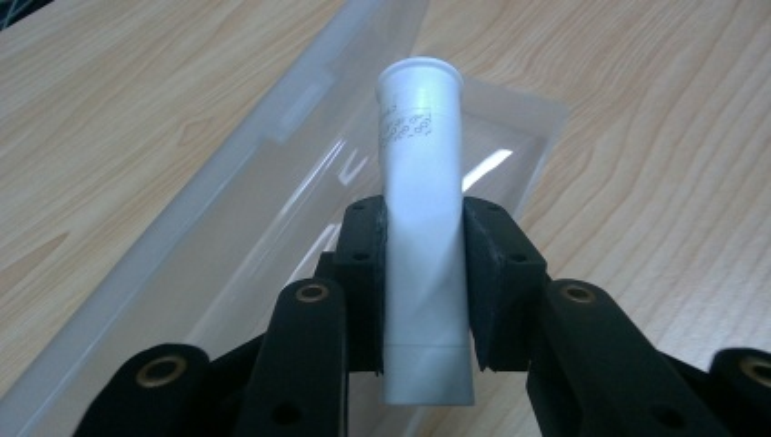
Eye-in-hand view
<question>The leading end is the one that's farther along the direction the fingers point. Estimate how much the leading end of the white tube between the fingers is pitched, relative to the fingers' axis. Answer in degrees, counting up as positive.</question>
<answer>55</answer>
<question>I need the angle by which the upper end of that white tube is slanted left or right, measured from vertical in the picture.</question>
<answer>Left by 1 degree</answer>
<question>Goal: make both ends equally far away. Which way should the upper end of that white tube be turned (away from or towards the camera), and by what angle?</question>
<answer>Turn it towards the camera by 18 degrees</answer>
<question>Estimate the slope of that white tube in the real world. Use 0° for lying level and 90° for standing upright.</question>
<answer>11 degrees</answer>
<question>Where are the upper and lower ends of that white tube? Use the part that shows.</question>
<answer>422,57 and 427,404</answer>
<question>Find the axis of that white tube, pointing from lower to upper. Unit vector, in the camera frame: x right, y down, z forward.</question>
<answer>x=0.02, y=-0.96, z=0.28</answer>
